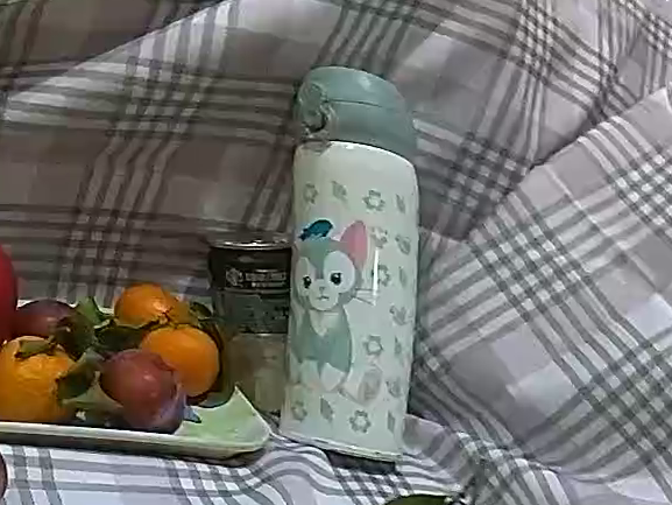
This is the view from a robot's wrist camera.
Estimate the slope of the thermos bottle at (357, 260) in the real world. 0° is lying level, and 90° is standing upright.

67 degrees

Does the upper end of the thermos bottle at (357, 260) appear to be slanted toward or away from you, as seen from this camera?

away

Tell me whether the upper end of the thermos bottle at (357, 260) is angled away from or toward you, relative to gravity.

away

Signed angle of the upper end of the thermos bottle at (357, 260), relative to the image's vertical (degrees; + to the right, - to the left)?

4

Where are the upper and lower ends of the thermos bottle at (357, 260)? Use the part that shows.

(361, 70) and (336, 453)

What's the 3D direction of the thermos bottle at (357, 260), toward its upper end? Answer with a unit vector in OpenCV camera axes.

[0.13, -0.98, 0.14]

